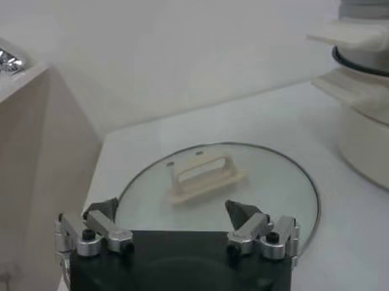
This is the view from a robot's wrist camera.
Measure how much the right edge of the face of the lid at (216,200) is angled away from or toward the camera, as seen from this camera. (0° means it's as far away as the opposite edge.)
toward by 11°
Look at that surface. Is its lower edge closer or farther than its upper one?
closer
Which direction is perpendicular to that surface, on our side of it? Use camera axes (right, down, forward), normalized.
x=-0.18, y=-0.82, z=-0.54
